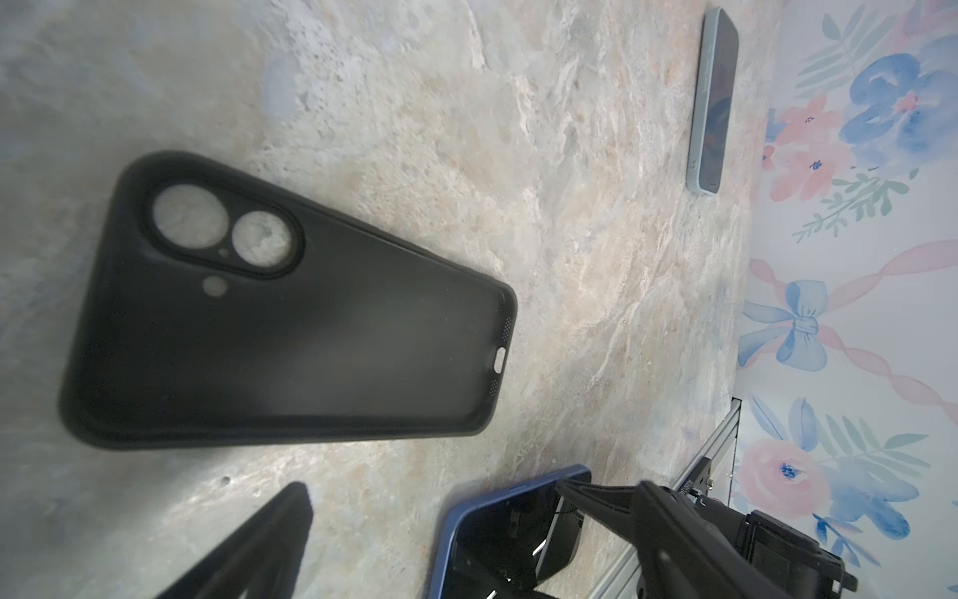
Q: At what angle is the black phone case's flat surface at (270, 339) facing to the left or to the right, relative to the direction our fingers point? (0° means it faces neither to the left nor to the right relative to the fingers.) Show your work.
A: Normal (right, down, forward): x=0.67, y=0.10, z=-0.74
Fingers: x=-0.04, y=-0.43, z=0.90
Result: 41° right
